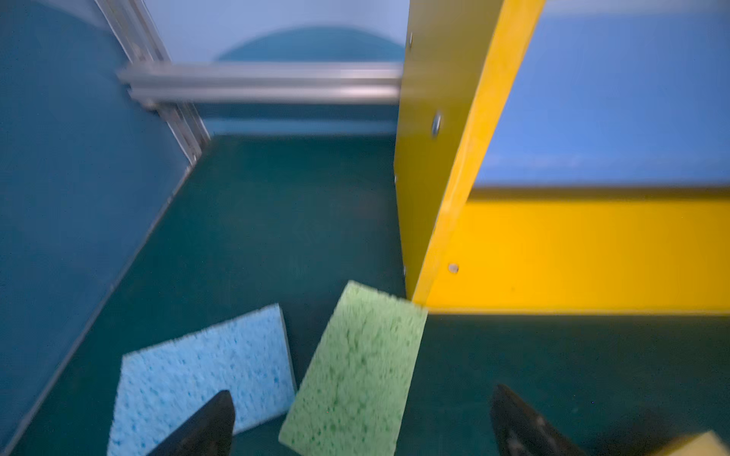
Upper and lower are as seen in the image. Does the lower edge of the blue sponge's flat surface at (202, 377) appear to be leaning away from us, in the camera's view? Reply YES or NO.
NO
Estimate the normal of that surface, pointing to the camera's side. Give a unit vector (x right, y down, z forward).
x=0.00, y=-0.67, z=-0.75
